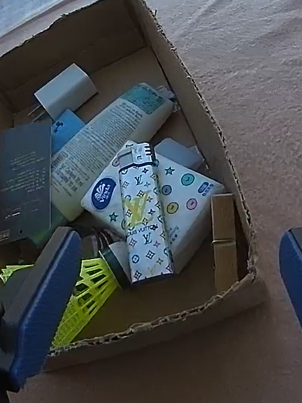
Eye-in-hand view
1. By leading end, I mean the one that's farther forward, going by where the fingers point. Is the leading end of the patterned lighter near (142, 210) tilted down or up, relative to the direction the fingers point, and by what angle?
Up by 37°
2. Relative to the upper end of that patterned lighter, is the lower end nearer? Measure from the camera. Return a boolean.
True
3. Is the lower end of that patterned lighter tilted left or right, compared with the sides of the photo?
Right
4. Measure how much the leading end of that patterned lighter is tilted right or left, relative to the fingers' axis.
Left by 14°
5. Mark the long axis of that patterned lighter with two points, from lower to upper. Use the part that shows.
(155, 279) and (131, 141)
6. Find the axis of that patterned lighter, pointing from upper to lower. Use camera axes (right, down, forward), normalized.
x=0.16, y=0.86, z=-0.48
